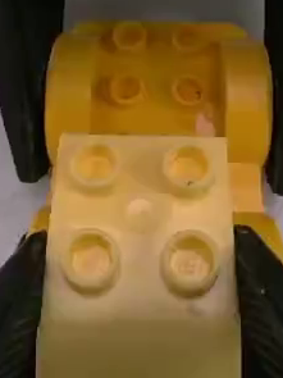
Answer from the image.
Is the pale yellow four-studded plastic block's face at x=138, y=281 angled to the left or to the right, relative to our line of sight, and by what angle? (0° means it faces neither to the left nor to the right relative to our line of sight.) To the left by 2 deg.
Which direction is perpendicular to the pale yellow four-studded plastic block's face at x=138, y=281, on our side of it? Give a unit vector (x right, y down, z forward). [-0.04, -0.30, -0.95]
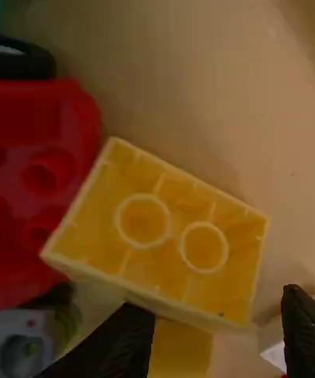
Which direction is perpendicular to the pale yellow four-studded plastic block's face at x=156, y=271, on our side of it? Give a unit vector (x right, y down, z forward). [0.24, -0.27, -0.93]
